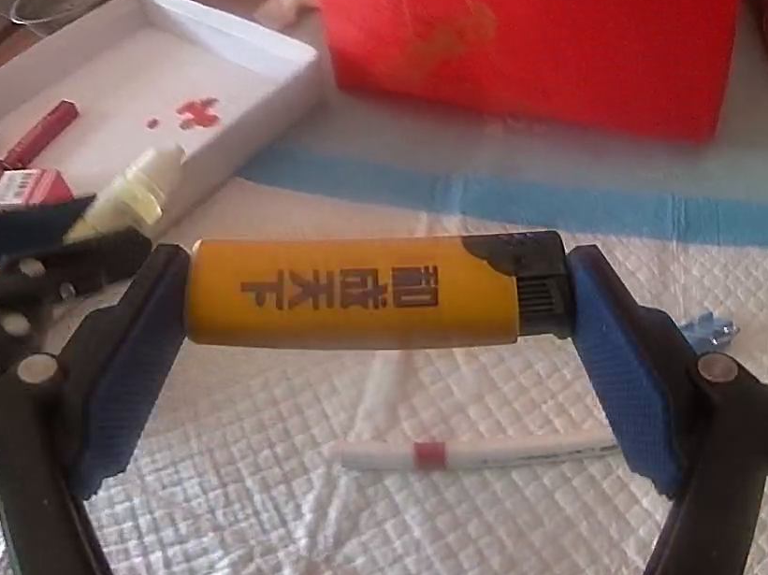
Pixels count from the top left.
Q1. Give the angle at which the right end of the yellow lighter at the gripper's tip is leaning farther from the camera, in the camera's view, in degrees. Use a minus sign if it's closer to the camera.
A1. -3

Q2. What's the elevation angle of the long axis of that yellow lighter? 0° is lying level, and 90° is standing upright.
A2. 3°

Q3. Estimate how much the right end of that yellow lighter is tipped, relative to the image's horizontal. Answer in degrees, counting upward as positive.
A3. 1

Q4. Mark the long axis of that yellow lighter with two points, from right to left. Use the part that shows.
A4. column 571, row 286 and column 186, row 294

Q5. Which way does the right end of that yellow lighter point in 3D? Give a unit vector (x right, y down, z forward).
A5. (1.00, -0.02, -0.04)

